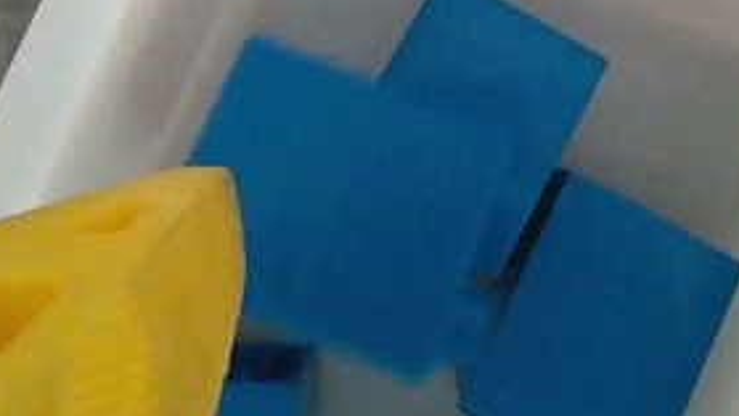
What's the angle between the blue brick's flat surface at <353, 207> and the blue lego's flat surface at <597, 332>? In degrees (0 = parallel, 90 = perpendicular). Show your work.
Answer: Normal (right, down, forward): (0.07, 0.17, -0.98)
Other normal: (-0.02, 0.09, -1.00)
Result: 7°
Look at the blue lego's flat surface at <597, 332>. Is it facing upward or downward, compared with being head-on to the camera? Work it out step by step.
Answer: Normal (right, down, forward): (-0.02, 0.09, -1.00)
Result: down
